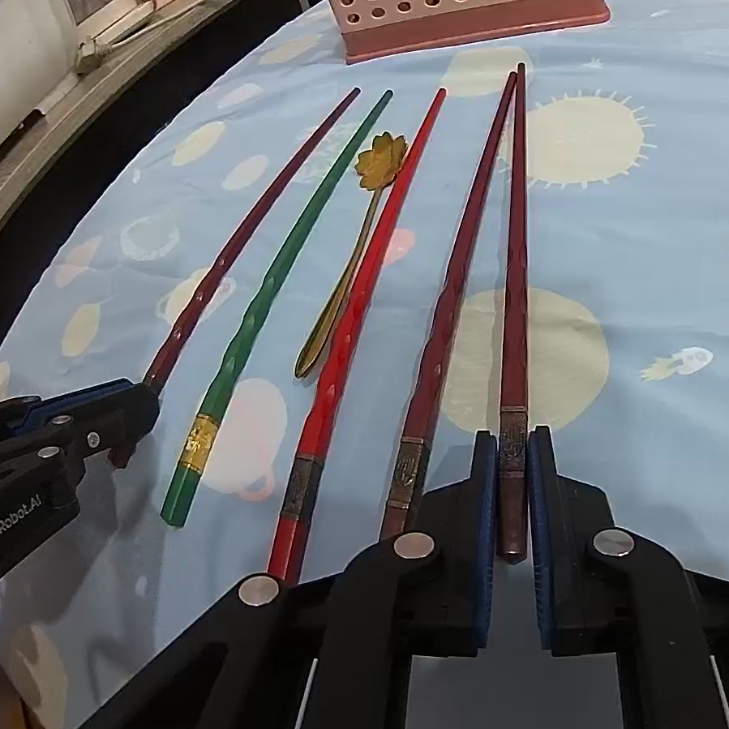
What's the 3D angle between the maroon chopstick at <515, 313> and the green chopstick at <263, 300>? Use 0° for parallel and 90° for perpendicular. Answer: 9°
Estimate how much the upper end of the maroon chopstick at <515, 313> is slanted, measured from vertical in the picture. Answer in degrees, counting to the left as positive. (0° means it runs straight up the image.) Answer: -1
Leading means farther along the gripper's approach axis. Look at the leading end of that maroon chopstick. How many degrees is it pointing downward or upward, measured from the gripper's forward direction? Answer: upward by 39°
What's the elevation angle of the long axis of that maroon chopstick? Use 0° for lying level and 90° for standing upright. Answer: 1°
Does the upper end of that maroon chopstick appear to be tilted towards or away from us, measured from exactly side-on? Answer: away from us
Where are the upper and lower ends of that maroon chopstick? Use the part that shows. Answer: <521, 64> and <510, 562>
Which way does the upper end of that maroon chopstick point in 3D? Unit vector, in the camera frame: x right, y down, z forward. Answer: (0.18, -0.85, 0.49)
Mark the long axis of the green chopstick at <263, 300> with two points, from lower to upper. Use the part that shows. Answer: <170, 525> and <391, 90>
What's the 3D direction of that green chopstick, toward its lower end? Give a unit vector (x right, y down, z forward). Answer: (-0.31, 0.86, -0.41)
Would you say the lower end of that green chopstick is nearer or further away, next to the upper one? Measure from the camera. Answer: nearer
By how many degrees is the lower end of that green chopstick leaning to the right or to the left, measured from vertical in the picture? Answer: to the left by 27°
